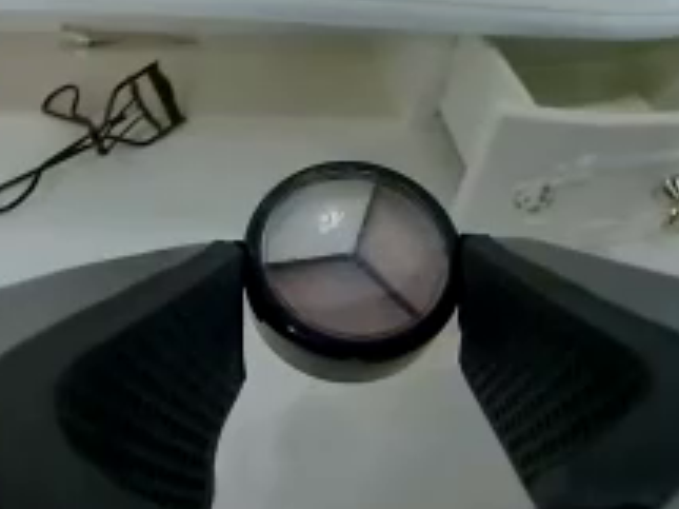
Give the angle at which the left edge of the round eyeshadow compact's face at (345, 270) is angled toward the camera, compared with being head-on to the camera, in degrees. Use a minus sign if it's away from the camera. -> 6
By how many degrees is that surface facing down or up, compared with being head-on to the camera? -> 21 deg up
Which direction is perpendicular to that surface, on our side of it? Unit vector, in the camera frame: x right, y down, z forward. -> [0.08, -0.39, -0.92]
